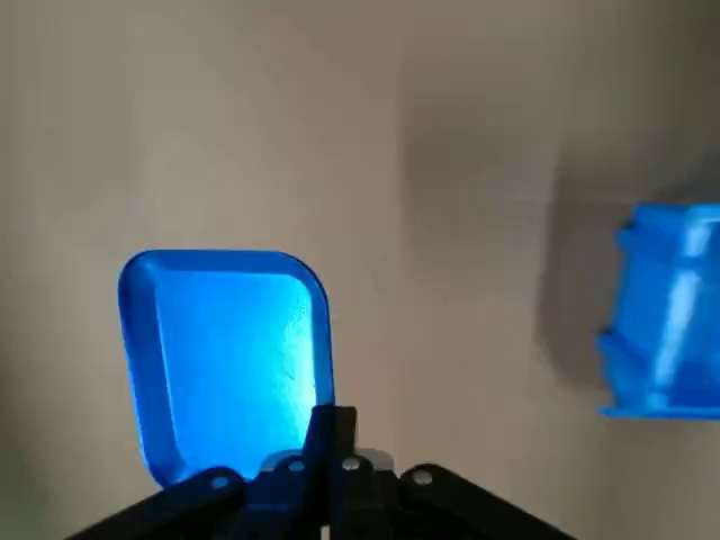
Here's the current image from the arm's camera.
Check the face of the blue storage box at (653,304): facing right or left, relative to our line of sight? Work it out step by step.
Normal (right, down, forward): (-0.98, -0.08, 0.19)
Result: Left.
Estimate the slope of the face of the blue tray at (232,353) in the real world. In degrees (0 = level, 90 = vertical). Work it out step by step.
Normal (right, down, forward): (-0.18, 0.22, -0.96)
Up: (-0.06, 0.30, -0.95)
Result: 8 degrees.
